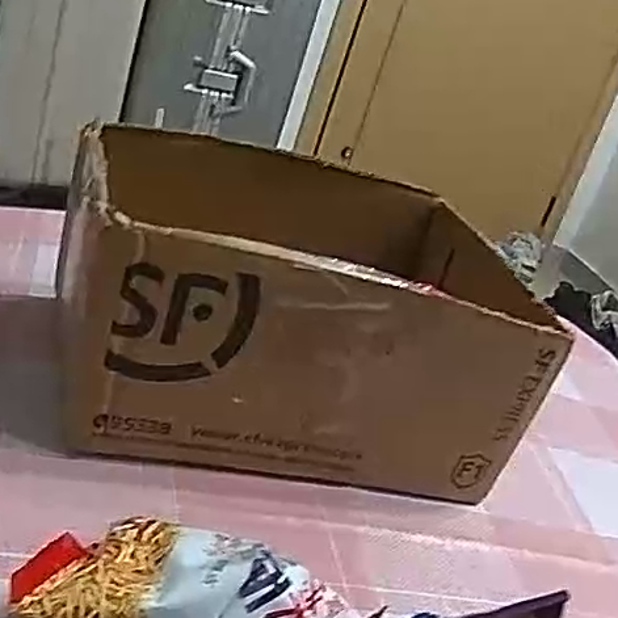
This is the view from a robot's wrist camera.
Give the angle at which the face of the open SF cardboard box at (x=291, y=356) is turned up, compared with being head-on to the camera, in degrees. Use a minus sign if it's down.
-31

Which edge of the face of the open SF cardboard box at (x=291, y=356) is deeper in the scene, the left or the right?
Right

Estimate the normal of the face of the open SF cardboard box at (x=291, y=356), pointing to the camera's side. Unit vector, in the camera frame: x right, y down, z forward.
[0.19, 0.45, -0.87]

